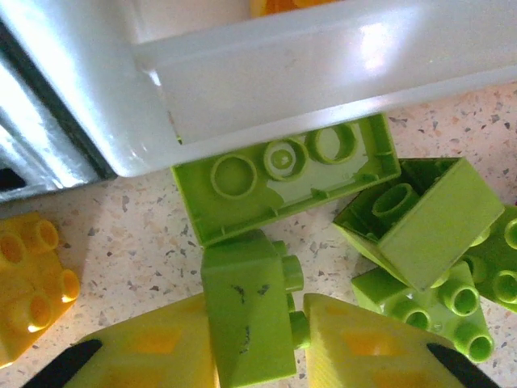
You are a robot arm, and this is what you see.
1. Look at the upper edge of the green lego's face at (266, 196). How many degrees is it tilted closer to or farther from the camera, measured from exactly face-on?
closer by 6°
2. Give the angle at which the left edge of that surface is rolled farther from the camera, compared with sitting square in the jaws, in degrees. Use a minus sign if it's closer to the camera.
-11
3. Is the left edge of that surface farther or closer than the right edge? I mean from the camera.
closer
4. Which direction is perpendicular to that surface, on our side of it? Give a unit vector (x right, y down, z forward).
(0.17, 0.09, -0.98)
